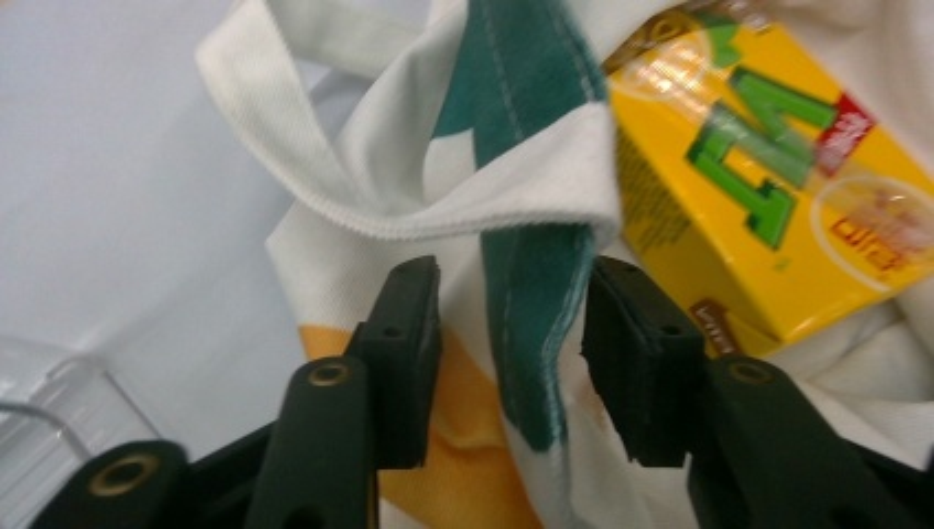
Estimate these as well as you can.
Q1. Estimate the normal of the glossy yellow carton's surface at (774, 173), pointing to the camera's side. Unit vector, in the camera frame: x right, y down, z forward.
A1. x=-0.03, y=-0.35, z=-0.94

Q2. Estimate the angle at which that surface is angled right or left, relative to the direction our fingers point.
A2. Left by 2°.

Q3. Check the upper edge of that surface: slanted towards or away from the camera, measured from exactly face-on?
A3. Away from the camera.

